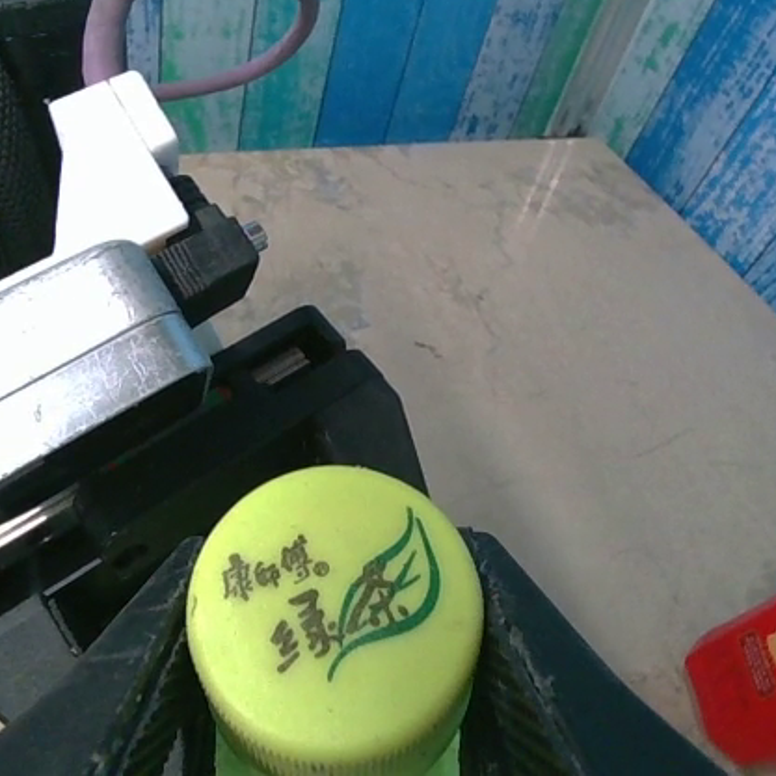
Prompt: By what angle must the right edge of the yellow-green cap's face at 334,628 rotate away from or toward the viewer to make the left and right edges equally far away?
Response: turn it 4° toward the viewer

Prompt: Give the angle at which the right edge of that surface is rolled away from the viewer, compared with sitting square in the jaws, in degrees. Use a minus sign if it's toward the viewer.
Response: 4

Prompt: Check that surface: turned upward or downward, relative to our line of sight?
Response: up

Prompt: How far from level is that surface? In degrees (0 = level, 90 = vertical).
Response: 7°

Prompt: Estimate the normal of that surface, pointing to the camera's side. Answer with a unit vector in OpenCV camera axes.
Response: x=0.12, y=-0.61, z=-0.79

